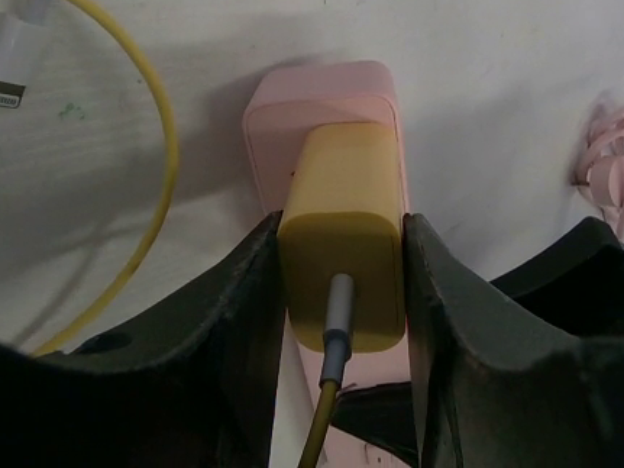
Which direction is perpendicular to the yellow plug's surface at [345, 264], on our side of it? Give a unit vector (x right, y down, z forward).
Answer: x=-0.16, y=0.55, z=-0.82
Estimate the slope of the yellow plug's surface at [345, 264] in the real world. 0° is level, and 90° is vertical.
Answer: 51°
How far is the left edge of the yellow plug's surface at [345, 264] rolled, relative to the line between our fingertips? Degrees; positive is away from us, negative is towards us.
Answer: 4
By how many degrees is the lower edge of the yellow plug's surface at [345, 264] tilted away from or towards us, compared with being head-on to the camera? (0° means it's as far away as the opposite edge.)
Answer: 37° away from us
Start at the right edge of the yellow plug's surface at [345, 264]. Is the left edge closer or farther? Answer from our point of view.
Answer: farther
